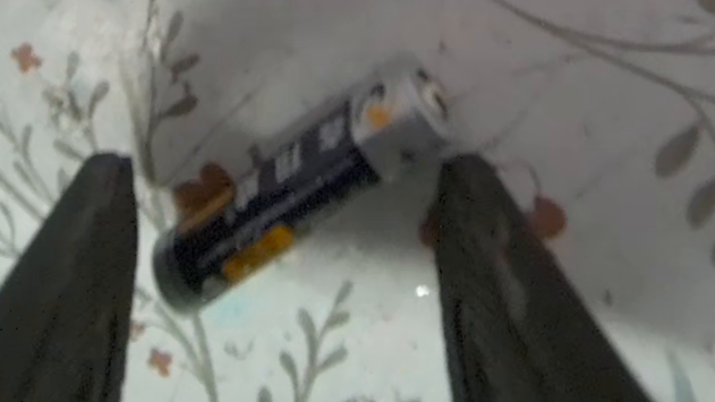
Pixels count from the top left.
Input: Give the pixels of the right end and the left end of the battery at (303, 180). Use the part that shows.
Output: (435, 83) and (158, 287)
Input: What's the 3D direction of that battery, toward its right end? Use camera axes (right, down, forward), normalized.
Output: x=0.79, y=-0.49, z=-0.37
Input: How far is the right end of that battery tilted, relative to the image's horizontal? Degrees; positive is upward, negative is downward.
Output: 36
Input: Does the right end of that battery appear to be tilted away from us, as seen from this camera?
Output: No
